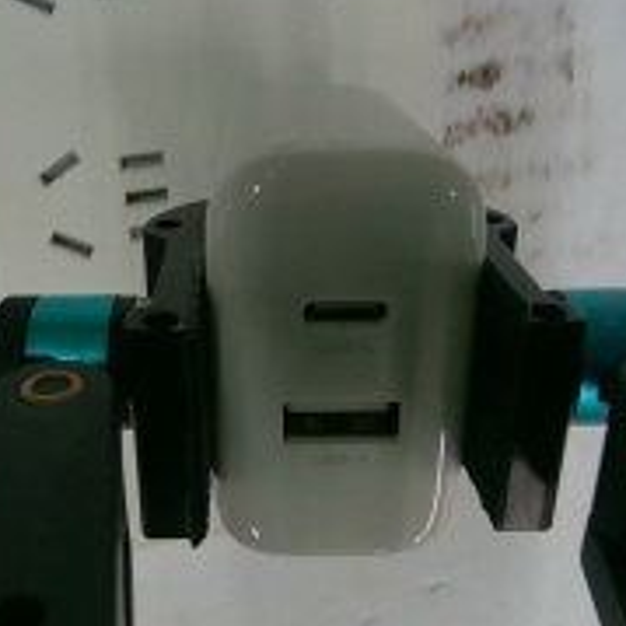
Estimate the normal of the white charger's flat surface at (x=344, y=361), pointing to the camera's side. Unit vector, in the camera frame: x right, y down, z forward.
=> x=0.11, y=0.37, z=-0.92
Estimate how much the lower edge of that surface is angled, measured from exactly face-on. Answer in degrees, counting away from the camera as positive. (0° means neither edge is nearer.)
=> 26
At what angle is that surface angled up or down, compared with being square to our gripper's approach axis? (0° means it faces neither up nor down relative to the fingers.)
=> 0 deg
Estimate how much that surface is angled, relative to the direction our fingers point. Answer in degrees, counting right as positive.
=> 2
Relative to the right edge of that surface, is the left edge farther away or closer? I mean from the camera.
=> Closer
